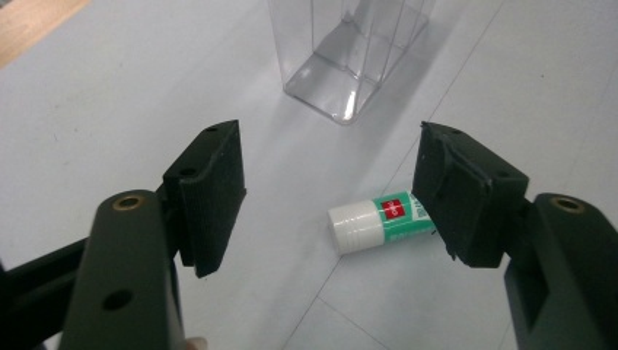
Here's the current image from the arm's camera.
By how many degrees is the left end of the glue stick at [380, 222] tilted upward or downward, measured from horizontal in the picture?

15° down.

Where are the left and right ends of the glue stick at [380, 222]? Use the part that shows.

[332, 234] and [430, 208]

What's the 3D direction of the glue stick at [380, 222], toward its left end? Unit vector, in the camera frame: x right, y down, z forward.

(-0.97, 0.25, -0.01)

